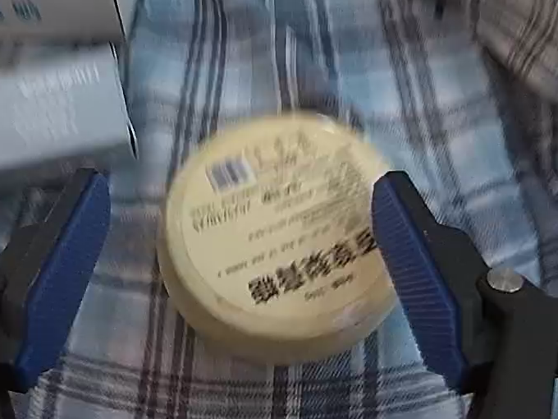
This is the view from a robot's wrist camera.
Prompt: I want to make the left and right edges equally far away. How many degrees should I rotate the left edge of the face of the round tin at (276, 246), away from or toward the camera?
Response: Turn it 2° away from the camera

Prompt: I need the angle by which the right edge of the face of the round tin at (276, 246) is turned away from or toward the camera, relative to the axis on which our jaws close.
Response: 2° toward

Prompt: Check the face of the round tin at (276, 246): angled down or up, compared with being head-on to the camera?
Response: Up

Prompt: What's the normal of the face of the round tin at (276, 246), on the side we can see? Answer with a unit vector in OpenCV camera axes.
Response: [0.04, -0.35, -0.94]

